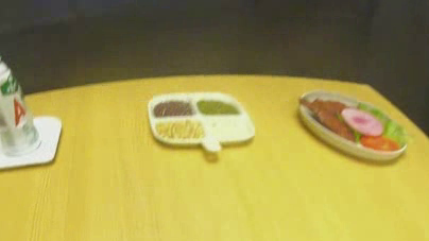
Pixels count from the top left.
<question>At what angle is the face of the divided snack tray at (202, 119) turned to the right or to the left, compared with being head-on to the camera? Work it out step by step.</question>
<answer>Normal (right, down, forward): [0.05, -0.86, -0.50]
Result: To the right by 3°.</answer>
